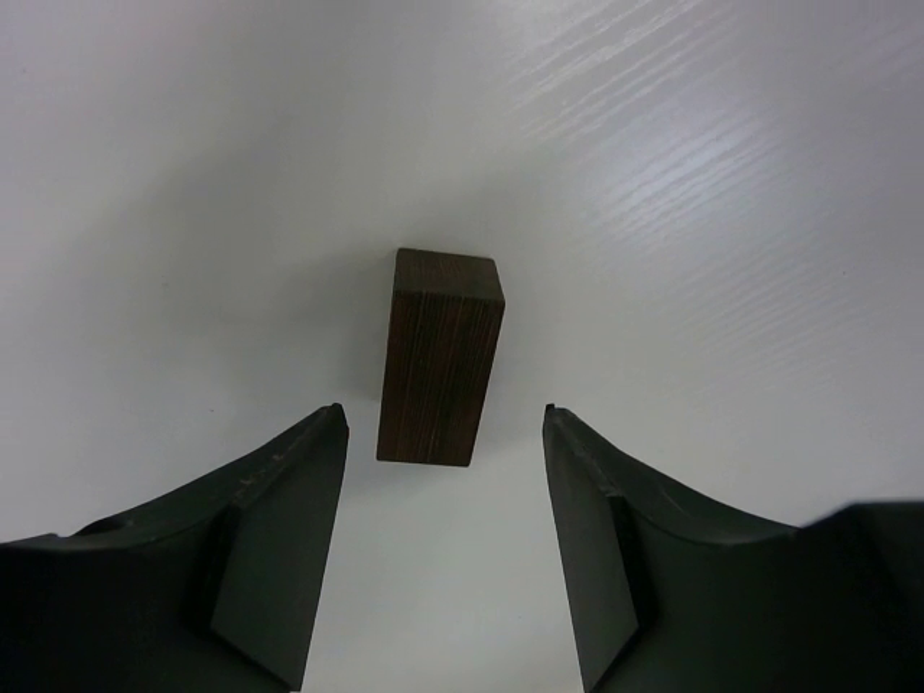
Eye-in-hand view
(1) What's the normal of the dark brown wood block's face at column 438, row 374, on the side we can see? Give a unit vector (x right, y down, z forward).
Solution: [0.04, 0.52, -0.85]
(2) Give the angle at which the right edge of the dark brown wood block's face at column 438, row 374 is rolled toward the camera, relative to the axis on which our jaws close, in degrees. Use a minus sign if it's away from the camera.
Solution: -3
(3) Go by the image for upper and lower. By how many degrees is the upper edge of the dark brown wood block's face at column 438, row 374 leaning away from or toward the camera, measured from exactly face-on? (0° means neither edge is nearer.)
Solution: toward by 34°
